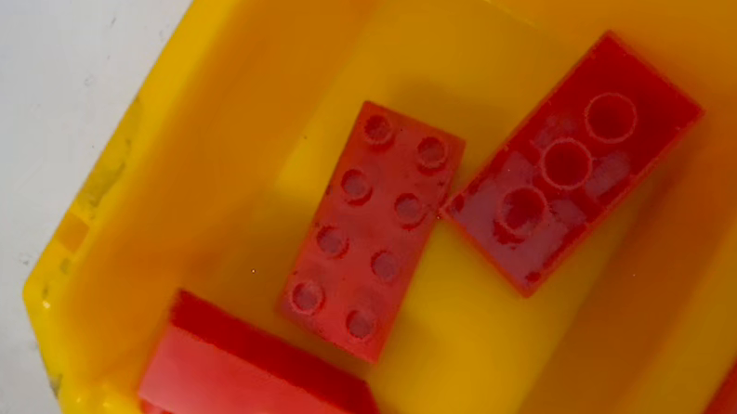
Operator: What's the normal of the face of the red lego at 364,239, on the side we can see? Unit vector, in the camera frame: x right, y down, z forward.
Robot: (-0.01, -0.15, -0.99)
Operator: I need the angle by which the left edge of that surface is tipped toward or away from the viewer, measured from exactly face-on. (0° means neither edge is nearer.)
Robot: 1 deg away
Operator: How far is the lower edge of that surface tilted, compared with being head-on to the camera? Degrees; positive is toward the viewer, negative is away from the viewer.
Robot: 6
